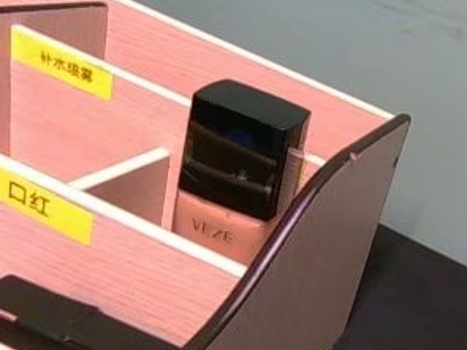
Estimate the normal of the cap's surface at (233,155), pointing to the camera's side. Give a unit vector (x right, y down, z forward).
[-0.45, 0.39, -0.80]
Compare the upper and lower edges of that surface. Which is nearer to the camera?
Upper.
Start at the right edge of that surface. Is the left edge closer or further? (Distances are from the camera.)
Further.
